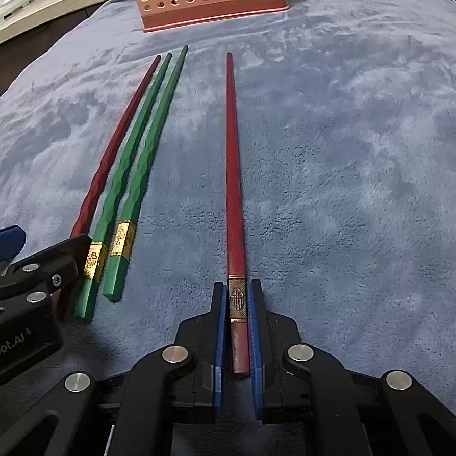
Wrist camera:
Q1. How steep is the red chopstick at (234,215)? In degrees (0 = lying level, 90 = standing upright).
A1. 2°.

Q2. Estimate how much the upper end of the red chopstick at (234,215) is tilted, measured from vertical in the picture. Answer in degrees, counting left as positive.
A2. 2

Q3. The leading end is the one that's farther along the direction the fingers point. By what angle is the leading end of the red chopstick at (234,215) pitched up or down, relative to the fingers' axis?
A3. Up by 38°.

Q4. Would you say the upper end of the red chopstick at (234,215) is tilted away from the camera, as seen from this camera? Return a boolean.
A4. True

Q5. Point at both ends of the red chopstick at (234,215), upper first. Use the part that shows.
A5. (229,52) and (240,377)

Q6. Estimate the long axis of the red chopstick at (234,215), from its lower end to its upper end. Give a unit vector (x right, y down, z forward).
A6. (-0.01, -0.82, 0.58)

